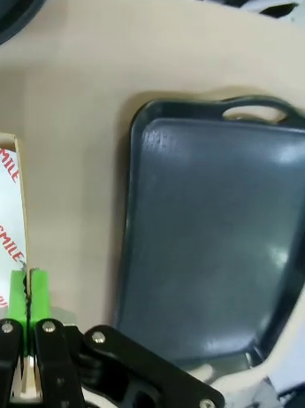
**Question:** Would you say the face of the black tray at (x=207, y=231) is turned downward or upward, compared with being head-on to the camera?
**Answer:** Downward.

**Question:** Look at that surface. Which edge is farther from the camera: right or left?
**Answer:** The right edge.

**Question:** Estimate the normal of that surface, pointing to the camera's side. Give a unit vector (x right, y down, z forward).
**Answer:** [0.30, 0.37, -0.88]

